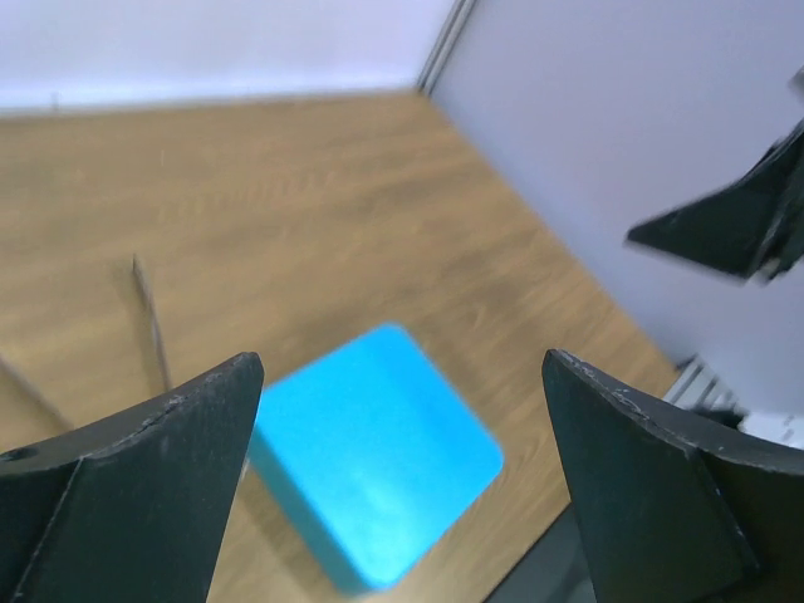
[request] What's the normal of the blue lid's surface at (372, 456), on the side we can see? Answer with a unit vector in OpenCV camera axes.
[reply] (0.38, -0.58, -0.72)
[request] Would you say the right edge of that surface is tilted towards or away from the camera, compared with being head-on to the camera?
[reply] away from the camera
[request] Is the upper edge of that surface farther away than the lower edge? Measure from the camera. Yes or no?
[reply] yes
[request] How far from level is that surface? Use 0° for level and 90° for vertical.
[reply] 1 deg
